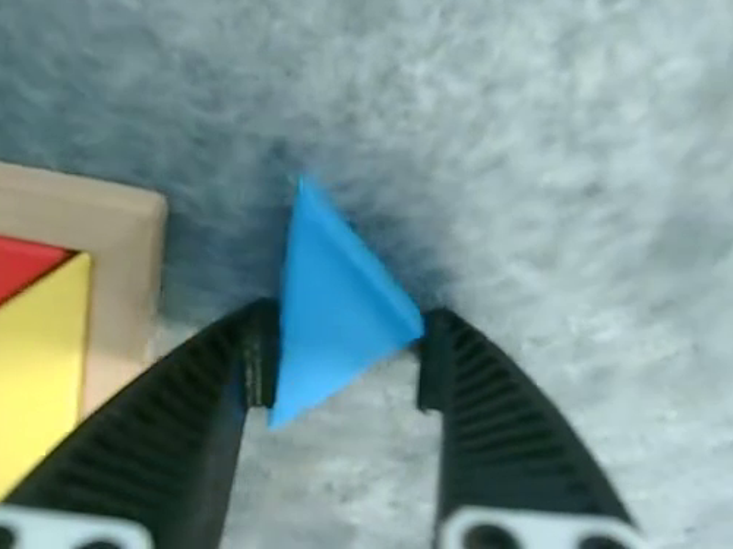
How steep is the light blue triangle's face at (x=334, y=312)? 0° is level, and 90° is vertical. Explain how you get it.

Normal (right, down, forward): x=0.10, y=0.43, z=-0.90
Up: x=0.03, y=0.47, z=-0.88
Result: 5°

